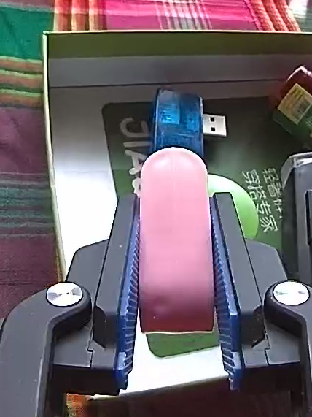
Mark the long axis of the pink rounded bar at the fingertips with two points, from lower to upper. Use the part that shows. column 177, row 332 and column 171, row 147
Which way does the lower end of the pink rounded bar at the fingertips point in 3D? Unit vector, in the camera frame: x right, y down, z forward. x=0.01, y=0.93, z=-0.37
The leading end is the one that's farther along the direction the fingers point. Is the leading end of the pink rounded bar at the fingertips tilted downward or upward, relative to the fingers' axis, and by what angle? Upward by 38 deg
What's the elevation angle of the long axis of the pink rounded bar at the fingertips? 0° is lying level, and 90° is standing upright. 5 deg
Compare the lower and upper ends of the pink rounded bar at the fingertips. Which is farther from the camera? The upper end
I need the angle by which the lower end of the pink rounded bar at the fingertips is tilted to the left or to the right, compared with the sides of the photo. To the right by 2 deg
